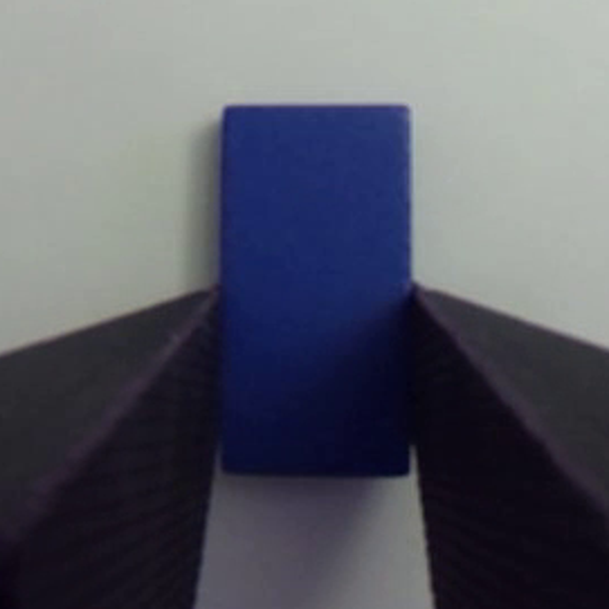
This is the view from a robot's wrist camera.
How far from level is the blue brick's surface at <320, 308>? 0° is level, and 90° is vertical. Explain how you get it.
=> Normal (right, down, forward): [-0.03, 0.14, -0.99]
Up: [-0.04, 0.12, -0.99]
Result: 1 degree
